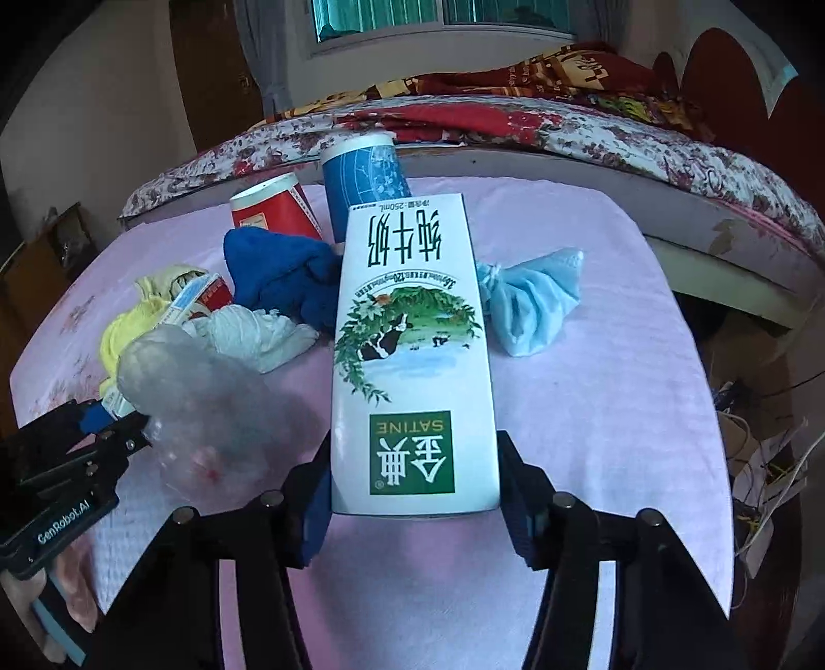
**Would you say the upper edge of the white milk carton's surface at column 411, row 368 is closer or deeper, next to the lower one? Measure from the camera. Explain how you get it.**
Normal (right, down, forward): x=-0.12, y=-0.41, z=-0.90
Result: deeper

